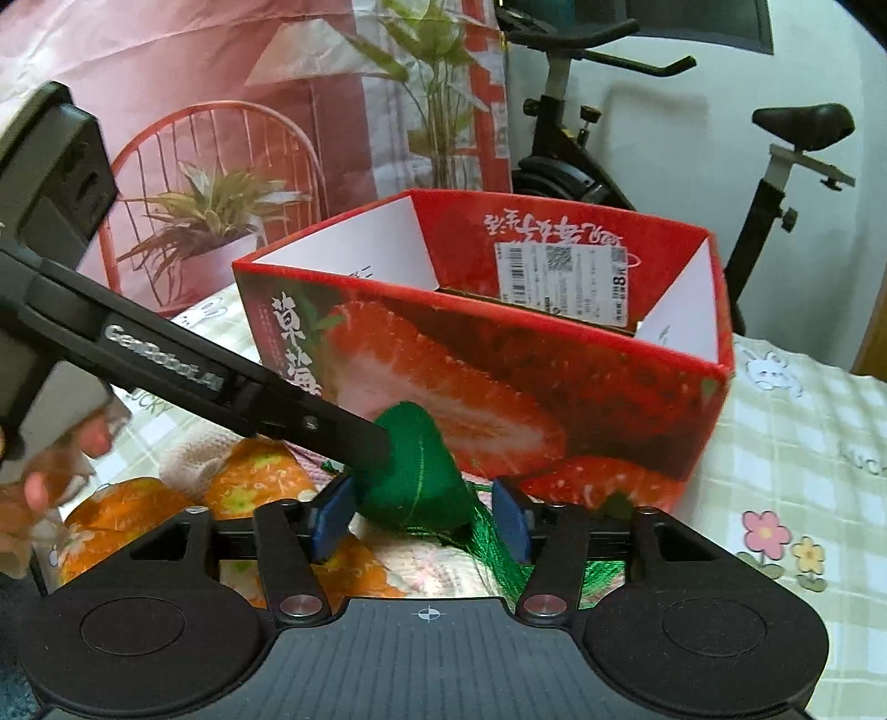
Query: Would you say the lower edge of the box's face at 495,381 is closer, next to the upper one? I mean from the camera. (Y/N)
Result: N
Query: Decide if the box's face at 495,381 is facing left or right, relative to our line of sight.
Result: Left
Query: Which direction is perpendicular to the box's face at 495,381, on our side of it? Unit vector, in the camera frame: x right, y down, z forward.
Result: [-0.53, 0.49, -0.69]
